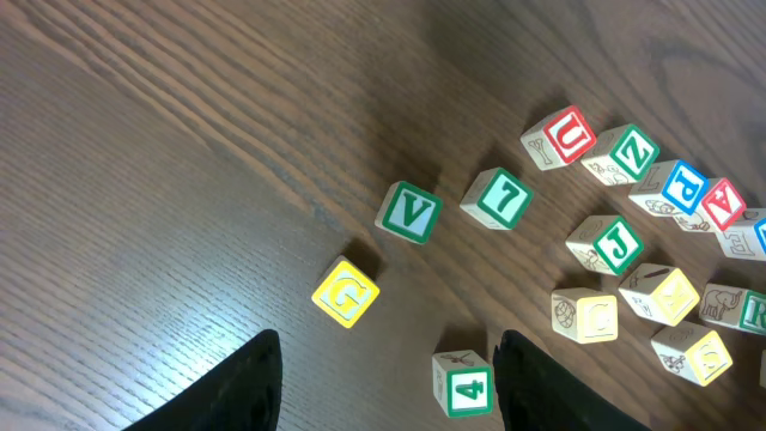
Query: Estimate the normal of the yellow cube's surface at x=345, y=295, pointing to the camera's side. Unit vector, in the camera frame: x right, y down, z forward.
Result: (0.16, -0.01, -0.99)
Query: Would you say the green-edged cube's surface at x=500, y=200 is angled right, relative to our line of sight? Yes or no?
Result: yes
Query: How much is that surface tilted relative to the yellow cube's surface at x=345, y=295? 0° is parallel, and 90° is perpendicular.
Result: 2 degrees
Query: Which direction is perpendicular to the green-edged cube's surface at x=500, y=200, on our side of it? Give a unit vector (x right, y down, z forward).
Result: (0.14, -0.01, -0.99)
